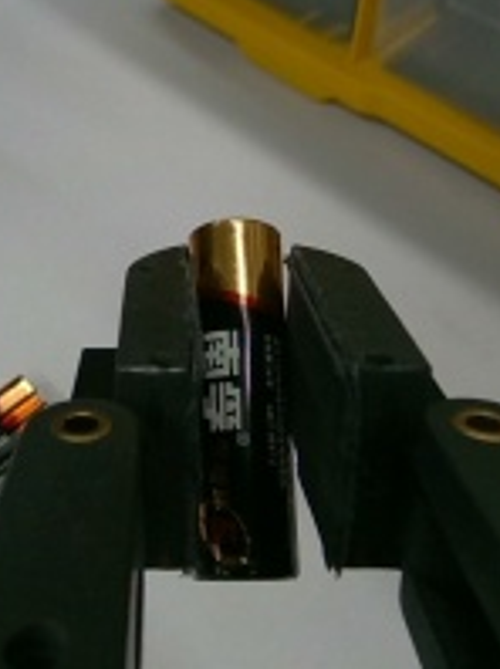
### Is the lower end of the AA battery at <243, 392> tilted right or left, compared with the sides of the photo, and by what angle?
0°.

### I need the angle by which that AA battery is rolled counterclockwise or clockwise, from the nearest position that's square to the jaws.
Clockwise by 2°.

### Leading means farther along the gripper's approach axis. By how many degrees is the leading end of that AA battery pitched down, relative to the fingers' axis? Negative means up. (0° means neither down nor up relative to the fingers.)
-47

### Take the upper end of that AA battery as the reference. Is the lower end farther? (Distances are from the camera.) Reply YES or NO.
NO

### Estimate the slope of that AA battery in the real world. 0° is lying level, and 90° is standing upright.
13°.

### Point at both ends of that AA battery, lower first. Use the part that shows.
<243, 577> and <242, 221>

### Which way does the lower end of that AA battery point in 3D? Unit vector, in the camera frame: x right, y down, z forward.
x=0.00, y=0.94, z=-0.33

